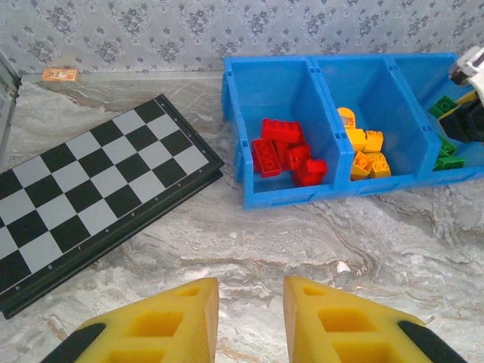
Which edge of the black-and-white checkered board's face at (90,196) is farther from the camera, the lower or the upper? The upper edge.
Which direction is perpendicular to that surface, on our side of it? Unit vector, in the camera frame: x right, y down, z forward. (0.12, -0.45, -0.88)
